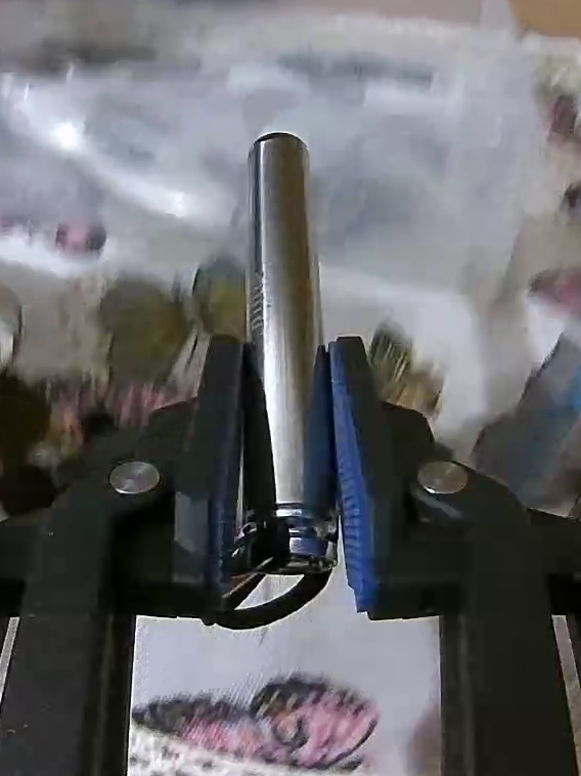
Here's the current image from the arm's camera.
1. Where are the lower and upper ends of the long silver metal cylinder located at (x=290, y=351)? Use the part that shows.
(x=303, y=568) and (x=276, y=133)
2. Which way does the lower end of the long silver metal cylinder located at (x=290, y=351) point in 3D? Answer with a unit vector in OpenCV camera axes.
(0.05, 0.88, -0.48)
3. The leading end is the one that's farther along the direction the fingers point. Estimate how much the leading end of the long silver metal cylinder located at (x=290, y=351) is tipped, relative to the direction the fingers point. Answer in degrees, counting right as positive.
-3
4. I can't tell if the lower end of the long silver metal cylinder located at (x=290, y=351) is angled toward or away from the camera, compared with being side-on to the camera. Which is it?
toward
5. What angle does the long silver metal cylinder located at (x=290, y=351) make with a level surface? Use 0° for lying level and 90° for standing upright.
5 degrees
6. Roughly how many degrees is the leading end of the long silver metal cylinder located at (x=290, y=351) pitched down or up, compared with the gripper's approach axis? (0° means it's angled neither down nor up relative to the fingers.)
up by 30 degrees
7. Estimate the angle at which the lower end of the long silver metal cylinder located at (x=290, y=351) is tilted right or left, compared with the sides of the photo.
right by 4 degrees
